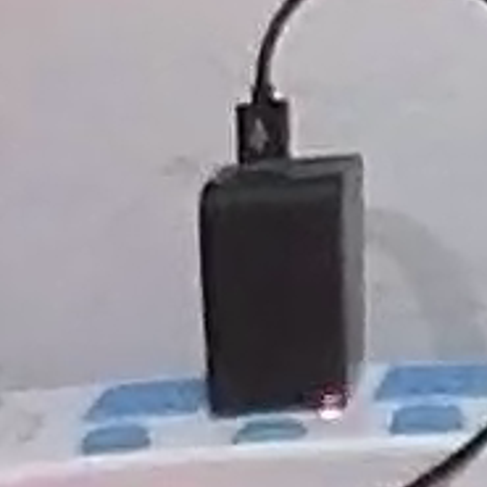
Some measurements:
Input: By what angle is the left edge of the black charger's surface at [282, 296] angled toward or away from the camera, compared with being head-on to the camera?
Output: 6° away from the camera
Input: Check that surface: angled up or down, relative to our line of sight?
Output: Down
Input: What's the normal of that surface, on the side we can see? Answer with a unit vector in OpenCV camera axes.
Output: [-0.12, 0.22, -0.97]
